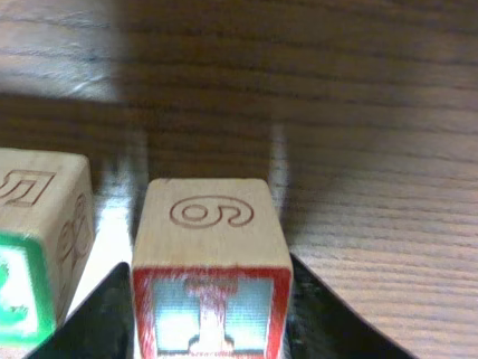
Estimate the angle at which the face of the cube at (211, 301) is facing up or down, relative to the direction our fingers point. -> 1 deg up
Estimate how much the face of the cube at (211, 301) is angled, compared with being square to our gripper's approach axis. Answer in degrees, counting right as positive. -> 3
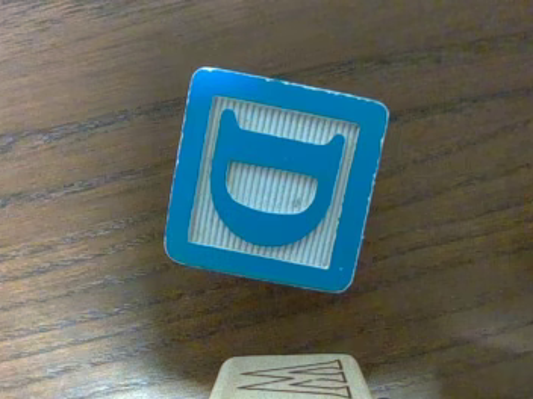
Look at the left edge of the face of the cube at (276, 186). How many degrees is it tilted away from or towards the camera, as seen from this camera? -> 1 deg away from the camera
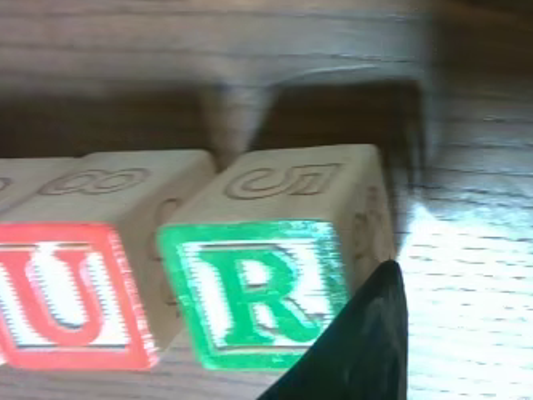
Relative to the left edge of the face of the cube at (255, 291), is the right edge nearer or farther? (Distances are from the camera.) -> nearer
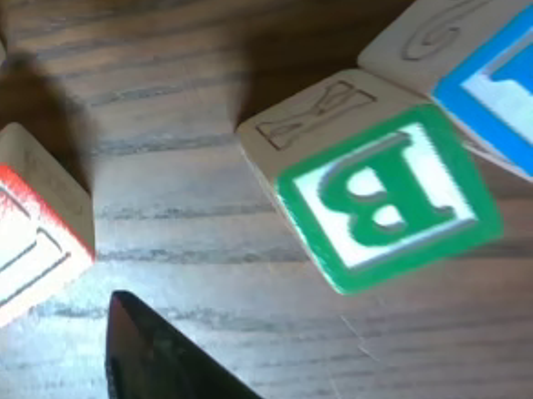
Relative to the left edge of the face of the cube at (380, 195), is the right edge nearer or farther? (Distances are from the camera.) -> farther
